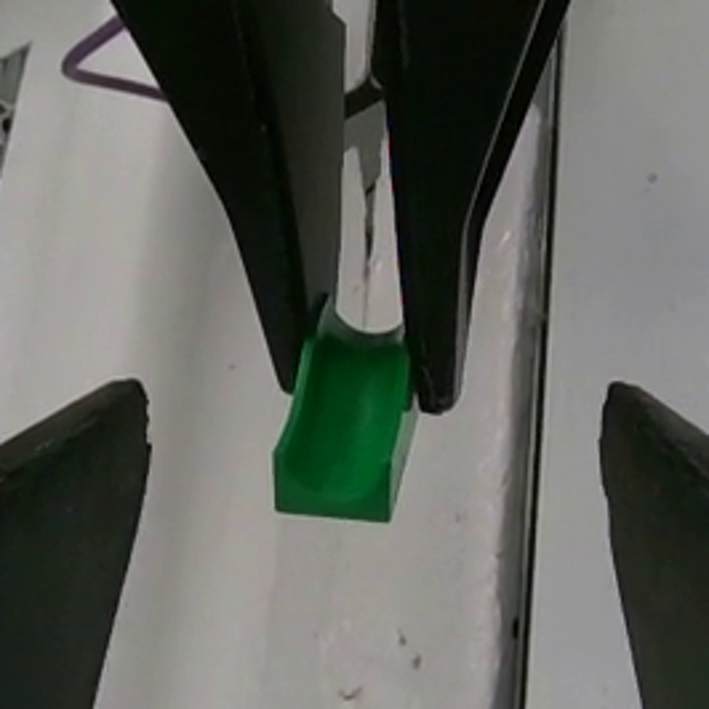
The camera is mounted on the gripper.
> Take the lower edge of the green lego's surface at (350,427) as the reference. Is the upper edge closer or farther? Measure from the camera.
farther
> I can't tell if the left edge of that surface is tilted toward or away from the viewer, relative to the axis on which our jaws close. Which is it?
toward
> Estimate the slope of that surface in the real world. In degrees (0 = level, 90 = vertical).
50 degrees
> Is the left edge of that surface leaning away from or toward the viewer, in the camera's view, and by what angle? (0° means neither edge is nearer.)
toward by 7 degrees
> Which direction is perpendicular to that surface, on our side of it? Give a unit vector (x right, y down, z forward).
x=0.11, y=-0.50, z=-0.86
